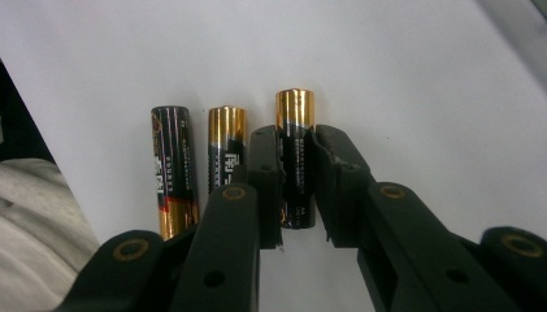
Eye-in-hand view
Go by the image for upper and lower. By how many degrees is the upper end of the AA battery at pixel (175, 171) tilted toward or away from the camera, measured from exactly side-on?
4 degrees toward

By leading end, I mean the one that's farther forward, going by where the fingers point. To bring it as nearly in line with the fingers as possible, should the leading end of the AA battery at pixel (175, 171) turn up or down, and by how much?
turn it 75 degrees down

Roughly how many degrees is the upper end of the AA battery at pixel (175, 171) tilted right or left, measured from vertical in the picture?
5 degrees left

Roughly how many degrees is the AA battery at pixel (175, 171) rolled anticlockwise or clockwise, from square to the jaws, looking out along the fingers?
5 degrees anticlockwise

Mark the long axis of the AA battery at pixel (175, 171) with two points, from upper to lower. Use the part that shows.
(170, 107) and (181, 236)

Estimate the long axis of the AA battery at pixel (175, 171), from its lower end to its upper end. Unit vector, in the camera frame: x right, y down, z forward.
[-0.07, -1.00, -0.03]

